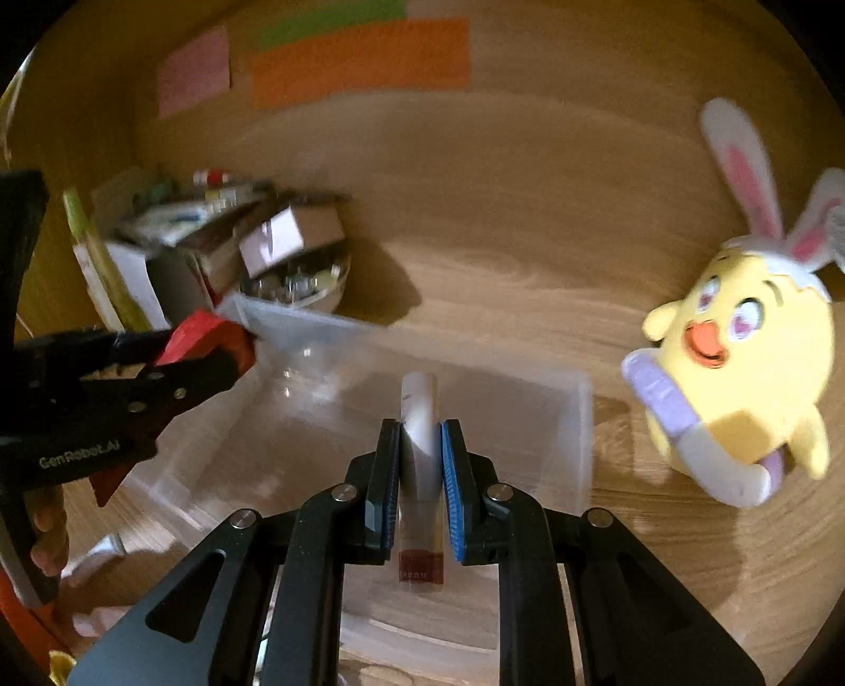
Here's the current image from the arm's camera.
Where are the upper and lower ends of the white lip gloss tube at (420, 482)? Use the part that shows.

(422, 372) and (418, 591)

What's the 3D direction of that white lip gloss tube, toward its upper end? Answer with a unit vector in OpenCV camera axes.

[0.01, -0.82, 0.58]

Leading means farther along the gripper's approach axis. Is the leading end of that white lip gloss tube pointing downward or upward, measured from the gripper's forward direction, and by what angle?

42 degrees upward.

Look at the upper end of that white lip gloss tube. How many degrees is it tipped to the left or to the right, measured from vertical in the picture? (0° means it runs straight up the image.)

1 degree to the right.

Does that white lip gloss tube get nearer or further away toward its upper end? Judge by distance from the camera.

Further away.

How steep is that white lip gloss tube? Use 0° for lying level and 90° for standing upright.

11 degrees.

